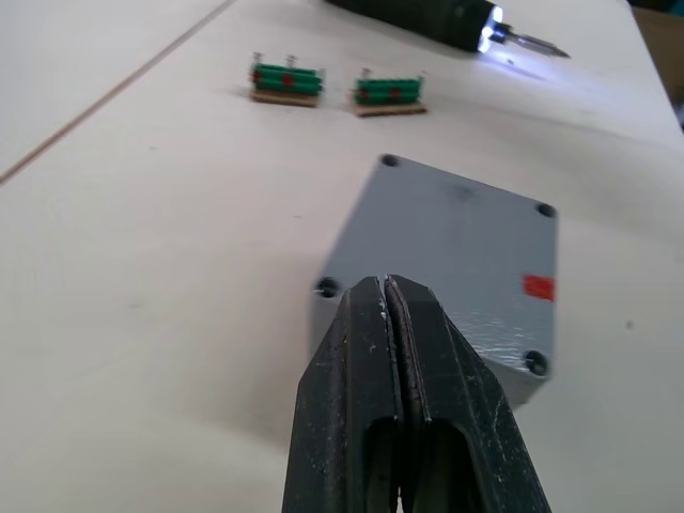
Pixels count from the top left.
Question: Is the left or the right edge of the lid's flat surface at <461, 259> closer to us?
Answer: The left edge

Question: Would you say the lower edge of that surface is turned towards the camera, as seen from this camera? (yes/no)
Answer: Yes

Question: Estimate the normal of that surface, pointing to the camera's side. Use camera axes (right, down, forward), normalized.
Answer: [0.11, -0.62, -0.78]

